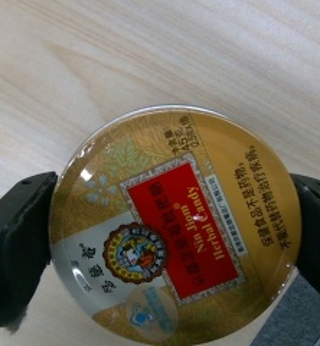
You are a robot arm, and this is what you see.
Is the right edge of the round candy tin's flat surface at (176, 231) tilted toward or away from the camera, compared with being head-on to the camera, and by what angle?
away by 5 deg
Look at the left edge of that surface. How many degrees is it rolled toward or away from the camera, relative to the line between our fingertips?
away by 1 deg
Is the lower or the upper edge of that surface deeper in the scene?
lower
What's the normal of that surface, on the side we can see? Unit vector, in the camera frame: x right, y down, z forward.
[0.04, 0.20, -0.98]
